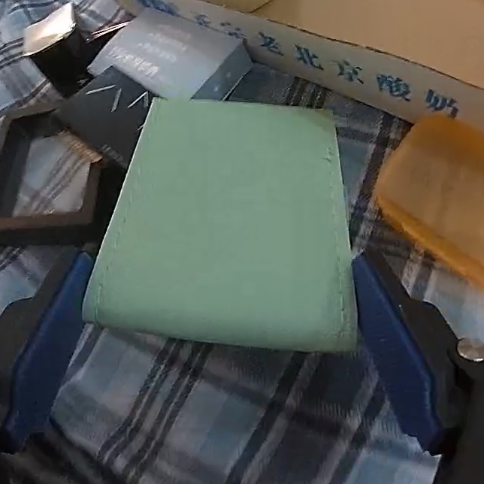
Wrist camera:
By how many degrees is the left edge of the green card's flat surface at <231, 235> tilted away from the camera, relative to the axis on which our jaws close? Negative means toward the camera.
0
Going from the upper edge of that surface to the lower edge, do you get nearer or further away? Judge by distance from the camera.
nearer
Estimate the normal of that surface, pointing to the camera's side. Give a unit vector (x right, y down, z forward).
x=0.04, y=-0.57, z=-0.82
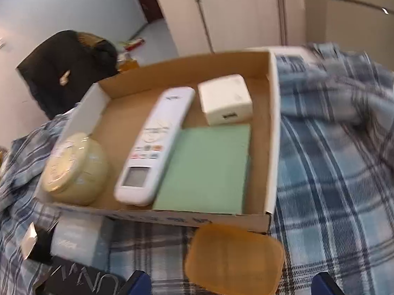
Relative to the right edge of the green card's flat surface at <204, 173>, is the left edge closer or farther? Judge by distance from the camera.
farther
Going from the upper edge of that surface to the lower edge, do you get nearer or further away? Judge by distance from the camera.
nearer
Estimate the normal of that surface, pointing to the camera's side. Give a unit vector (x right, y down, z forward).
x=-0.29, y=-0.67, z=-0.68
